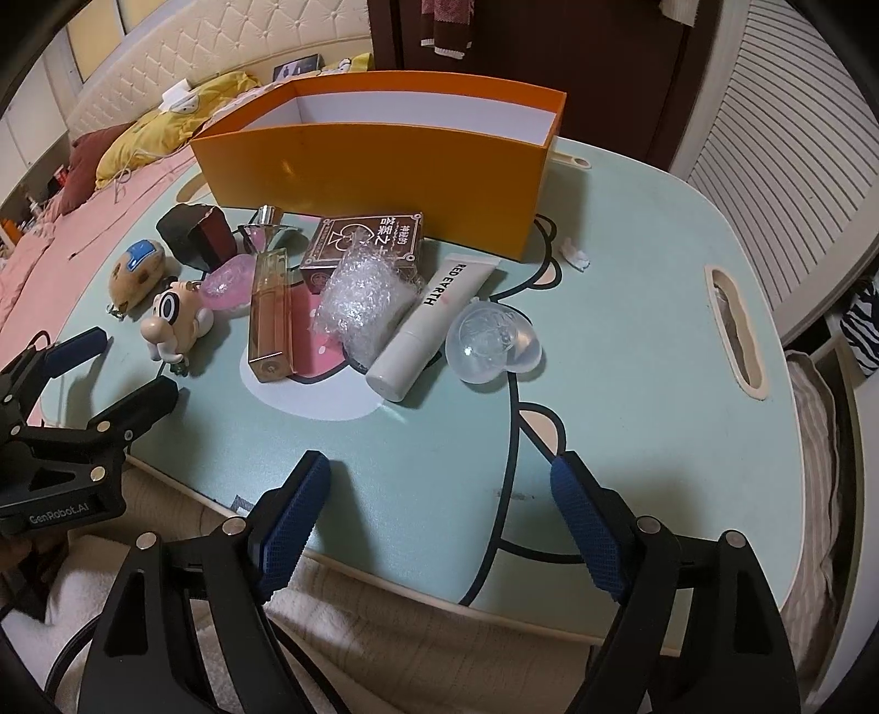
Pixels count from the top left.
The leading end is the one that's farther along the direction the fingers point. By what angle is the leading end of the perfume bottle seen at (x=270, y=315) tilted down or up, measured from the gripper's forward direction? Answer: 51° up
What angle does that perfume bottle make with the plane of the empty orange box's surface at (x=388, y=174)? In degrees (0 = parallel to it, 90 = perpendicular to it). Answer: 53°
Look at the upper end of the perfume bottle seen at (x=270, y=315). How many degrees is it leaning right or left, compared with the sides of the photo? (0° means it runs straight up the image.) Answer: 2° left
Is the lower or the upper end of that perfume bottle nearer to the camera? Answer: Lower
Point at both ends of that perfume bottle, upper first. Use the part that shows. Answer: (x=270, y=248) and (x=274, y=381)
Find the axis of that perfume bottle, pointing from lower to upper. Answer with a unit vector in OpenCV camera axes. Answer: (-0.29, -0.86, 0.42)
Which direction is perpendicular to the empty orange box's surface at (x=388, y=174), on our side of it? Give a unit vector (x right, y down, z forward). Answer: (-0.33, 0.82, -0.47)
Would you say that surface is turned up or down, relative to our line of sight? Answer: Down
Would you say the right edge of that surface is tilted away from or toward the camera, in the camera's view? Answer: Toward
